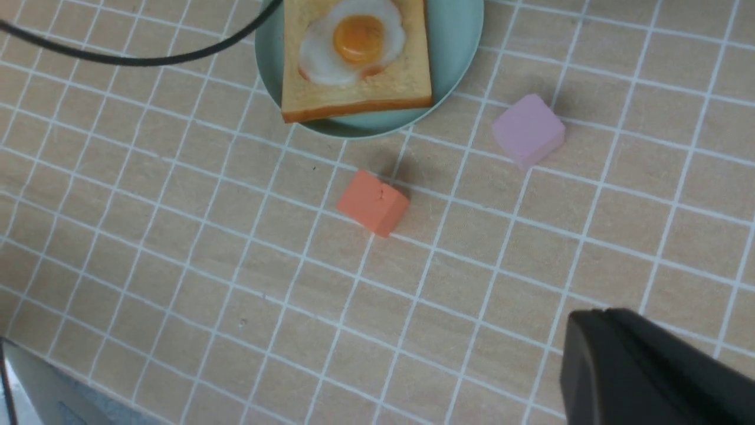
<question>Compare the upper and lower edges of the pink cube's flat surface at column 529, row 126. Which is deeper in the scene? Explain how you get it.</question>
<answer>Normal (right, down, forward): x=-0.29, y=-0.17, z=-0.94
Result: the upper edge</answer>
